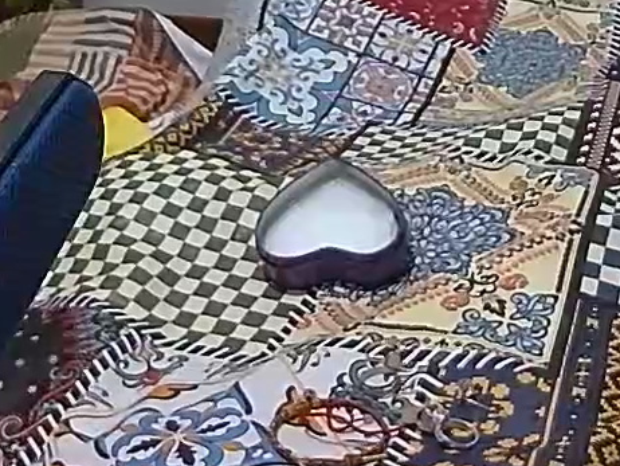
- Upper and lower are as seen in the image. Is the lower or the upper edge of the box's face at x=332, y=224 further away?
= Upper.
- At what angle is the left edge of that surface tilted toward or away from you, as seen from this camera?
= 7° away.
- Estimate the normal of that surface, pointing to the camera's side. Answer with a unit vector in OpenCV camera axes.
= [-0.10, -0.69, -0.72]
